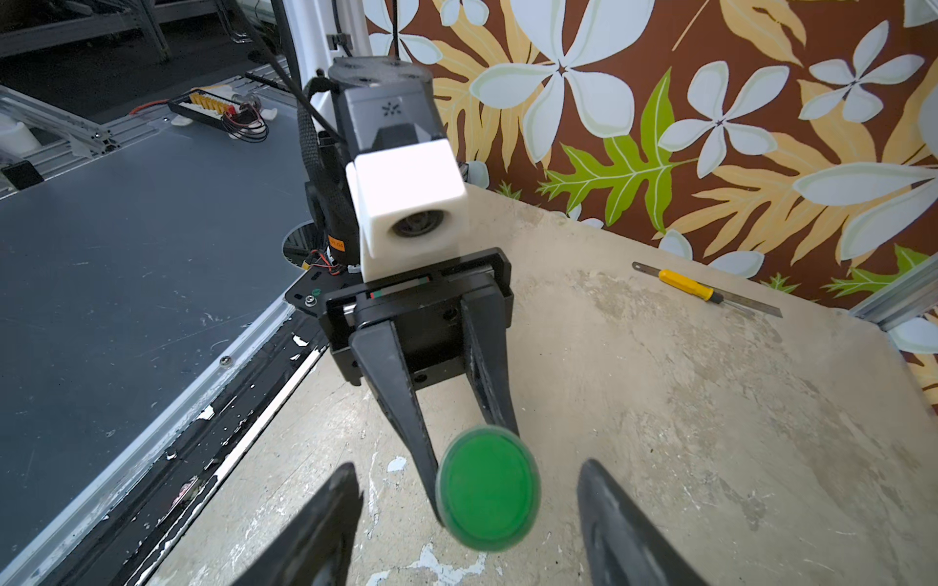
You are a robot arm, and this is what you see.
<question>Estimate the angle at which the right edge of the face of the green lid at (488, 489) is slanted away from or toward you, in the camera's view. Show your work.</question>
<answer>Normal (right, down, forward): [0.01, -0.53, -0.84]
Result: away from me by 4°</answer>
